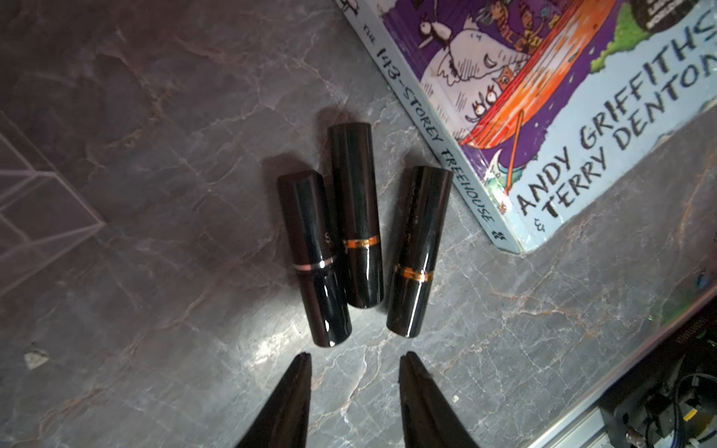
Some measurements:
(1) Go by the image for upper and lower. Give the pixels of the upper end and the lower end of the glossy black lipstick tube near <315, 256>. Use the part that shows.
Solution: <296, 172> and <335, 345>
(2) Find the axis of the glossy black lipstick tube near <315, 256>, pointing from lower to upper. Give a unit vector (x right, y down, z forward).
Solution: x=-0.19, y=-0.96, z=-0.22
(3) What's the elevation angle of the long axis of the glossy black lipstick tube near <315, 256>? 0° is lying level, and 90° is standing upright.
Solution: 0 degrees
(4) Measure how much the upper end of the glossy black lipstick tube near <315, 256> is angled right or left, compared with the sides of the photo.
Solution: 13 degrees left
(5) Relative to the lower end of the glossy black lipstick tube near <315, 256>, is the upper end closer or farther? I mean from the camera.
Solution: Closer
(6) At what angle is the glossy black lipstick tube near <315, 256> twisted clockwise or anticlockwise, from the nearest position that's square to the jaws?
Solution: 11 degrees anticlockwise
